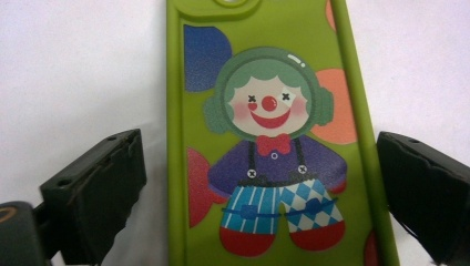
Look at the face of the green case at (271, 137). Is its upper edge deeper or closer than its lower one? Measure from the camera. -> Deeper
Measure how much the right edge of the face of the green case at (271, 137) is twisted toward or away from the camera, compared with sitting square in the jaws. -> 0 degrees
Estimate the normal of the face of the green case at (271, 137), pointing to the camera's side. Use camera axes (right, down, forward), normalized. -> [-0.01, -0.21, -0.98]
